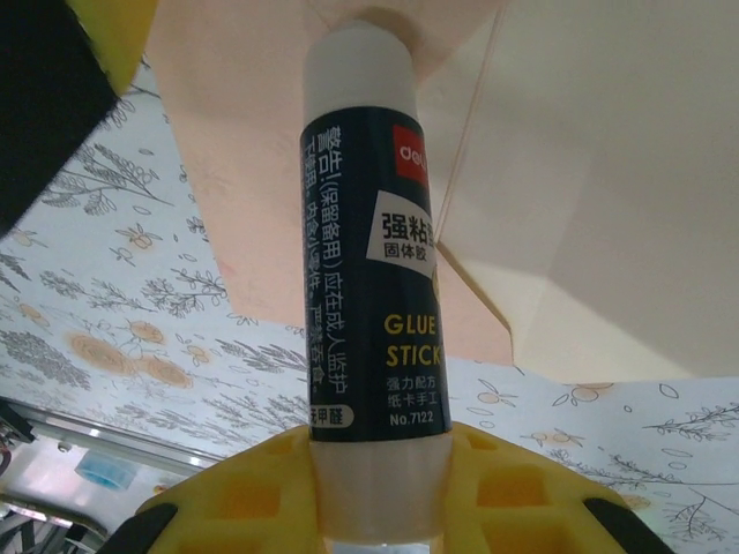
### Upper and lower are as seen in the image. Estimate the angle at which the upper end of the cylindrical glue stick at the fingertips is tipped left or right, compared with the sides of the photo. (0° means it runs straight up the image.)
4° left

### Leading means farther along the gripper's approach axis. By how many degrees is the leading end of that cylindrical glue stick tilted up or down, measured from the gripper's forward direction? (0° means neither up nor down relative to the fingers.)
56° up

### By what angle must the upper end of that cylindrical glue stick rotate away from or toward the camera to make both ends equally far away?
turn it 11° toward the camera

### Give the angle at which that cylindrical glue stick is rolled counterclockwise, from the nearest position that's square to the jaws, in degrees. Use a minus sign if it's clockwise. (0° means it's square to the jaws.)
3

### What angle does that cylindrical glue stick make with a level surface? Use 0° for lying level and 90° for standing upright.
51°

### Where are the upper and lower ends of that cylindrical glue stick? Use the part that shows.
x=356, y=22 and x=389, y=544

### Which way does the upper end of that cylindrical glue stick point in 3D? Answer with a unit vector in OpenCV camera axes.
x=-0.06, y=-0.99, z=0.16

